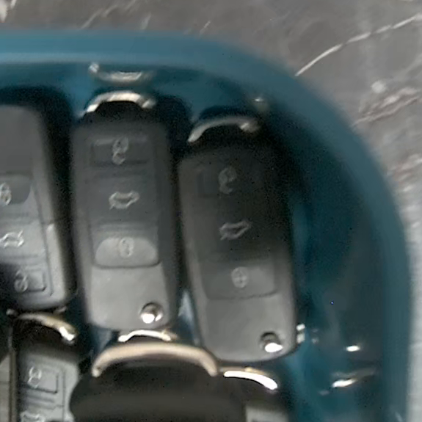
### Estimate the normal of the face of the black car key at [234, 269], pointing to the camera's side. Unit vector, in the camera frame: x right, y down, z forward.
[-0.08, 0.24, -0.97]

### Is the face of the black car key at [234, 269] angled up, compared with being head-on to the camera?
No

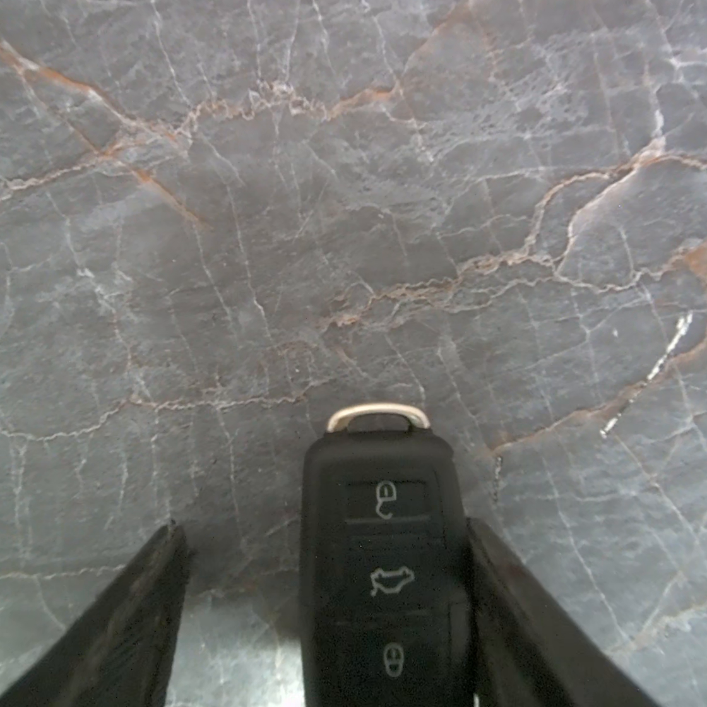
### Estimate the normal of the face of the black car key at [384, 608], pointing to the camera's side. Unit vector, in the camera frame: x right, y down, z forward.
[0.04, -0.12, -0.99]

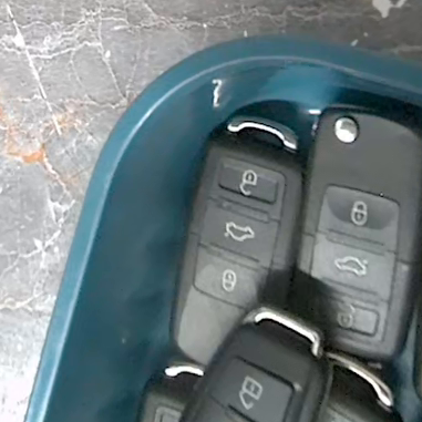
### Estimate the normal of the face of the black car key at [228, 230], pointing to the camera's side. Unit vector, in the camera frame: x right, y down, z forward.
[-0.22, 0.20, -0.96]

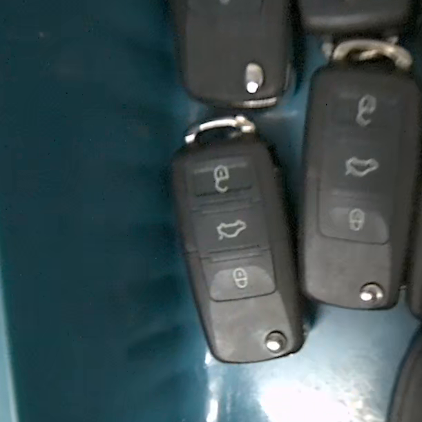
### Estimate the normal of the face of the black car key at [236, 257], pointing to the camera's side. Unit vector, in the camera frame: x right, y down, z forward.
[-0.40, 0.07, -0.91]

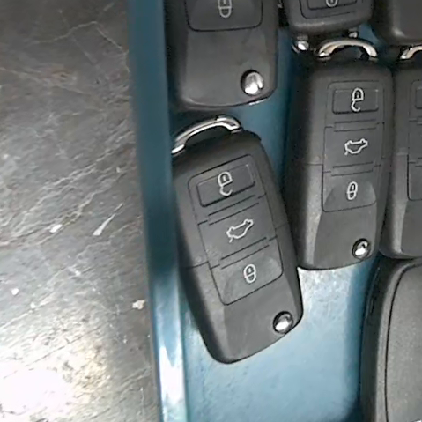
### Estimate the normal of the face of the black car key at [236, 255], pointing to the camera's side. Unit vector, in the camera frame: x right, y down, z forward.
[0.24, 0.25, -0.94]

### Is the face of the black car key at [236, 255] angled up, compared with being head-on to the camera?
No

